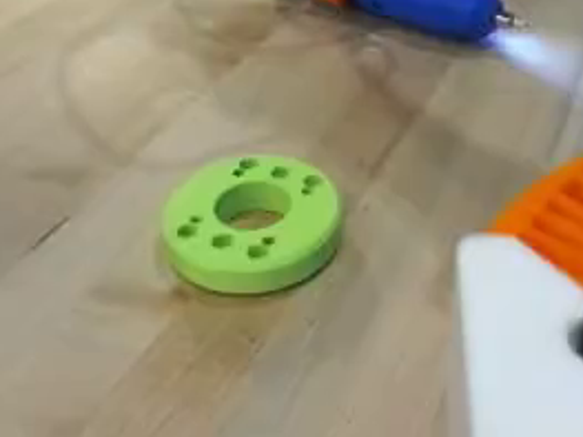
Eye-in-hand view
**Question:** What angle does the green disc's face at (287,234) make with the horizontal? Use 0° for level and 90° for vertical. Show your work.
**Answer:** Normal (right, down, forward): (-0.08, -0.74, -0.67)
Up: (-0.07, -0.75, -0.65)
Result: 1 degree

